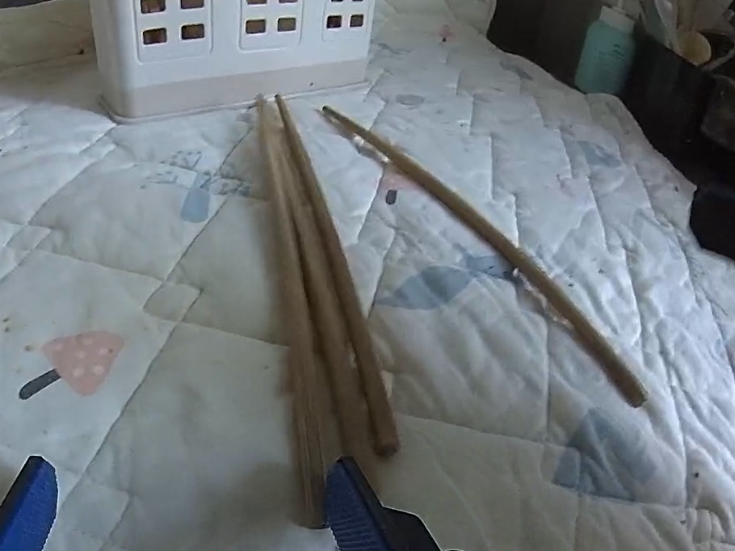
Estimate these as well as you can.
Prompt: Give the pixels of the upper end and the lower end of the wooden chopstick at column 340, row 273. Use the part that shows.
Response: column 276, row 96 and column 389, row 456

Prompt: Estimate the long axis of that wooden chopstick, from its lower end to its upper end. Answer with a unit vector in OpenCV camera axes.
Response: x=-0.25, y=-0.69, z=0.68

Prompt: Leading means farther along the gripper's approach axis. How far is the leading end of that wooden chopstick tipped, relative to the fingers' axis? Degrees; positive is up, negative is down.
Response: 35

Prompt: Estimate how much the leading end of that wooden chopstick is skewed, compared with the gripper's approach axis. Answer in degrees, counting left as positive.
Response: 1

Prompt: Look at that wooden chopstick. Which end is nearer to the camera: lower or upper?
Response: the lower end

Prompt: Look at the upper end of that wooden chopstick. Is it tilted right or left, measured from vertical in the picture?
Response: left

